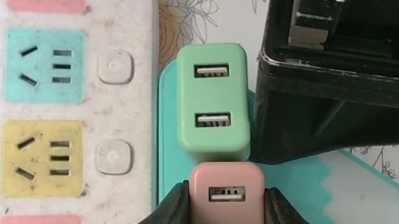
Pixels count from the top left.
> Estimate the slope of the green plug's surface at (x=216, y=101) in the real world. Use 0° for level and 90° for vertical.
14°
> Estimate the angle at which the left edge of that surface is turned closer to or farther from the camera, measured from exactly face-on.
7° farther from the camera
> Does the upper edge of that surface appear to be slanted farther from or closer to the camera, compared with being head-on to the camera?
farther from the camera
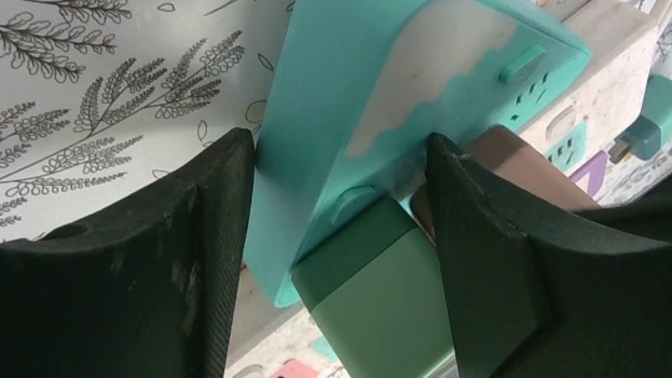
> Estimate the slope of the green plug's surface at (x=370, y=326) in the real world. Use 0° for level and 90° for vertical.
76°
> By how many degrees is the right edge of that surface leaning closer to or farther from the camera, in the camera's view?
12° closer to the camera
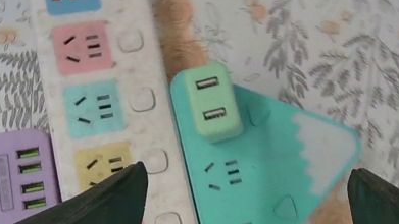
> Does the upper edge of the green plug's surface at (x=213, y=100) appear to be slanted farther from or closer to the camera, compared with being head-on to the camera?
farther from the camera
